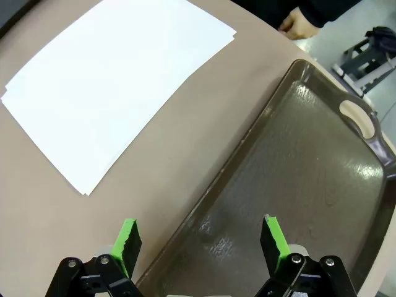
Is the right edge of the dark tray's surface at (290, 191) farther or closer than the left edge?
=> Farther
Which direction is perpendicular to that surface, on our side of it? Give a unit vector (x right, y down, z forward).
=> [0.14, -0.21, -0.97]
